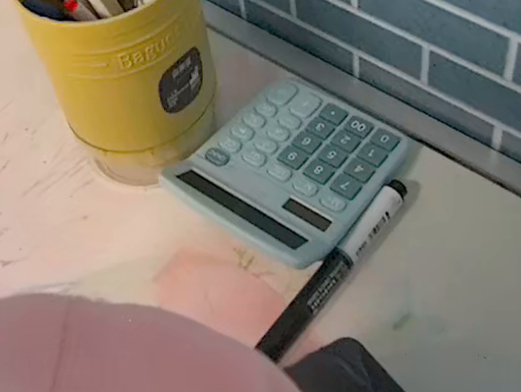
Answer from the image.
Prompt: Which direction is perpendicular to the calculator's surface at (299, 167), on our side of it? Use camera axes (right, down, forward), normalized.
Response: x=-0.04, y=-0.65, z=-0.76

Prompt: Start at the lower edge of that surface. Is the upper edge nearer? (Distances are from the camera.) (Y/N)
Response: N

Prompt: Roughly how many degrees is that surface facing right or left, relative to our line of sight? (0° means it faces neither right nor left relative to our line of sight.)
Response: 0°

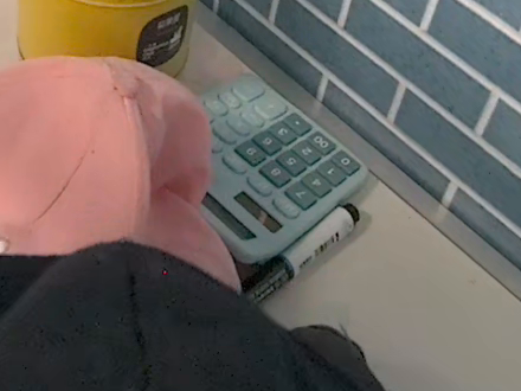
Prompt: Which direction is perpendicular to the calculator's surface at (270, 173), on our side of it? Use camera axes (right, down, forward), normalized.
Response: x=0.27, y=-0.70, z=-0.66

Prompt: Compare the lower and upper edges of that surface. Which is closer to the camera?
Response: the lower edge

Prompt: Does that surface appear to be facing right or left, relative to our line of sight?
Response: right

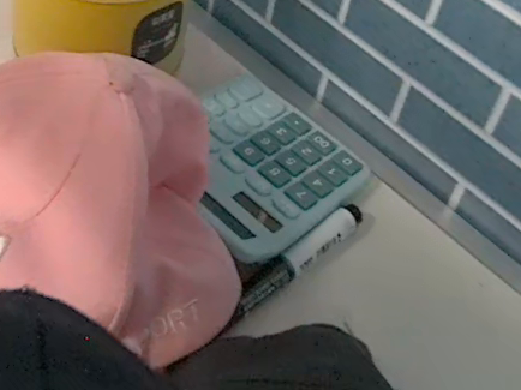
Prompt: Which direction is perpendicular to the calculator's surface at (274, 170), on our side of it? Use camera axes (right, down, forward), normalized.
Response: x=0.27, y=-0.69, z=-0.67

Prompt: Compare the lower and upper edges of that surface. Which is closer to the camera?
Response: the lower edge

